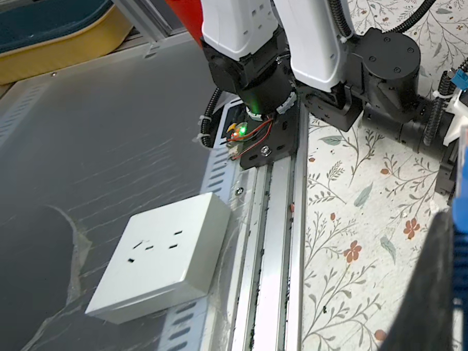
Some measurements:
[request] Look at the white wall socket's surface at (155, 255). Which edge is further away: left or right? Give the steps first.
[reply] Normal (right, down, forward): [-0.51, -0.54, -0.67]
Result: Left
